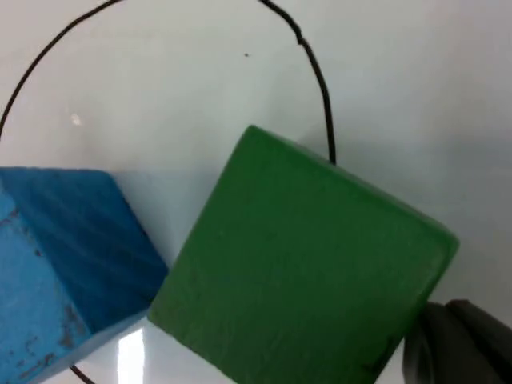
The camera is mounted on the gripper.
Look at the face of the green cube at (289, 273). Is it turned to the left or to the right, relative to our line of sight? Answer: Left
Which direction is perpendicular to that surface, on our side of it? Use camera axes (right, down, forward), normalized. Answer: x=-0.22, y=-0.10, z=-0.97
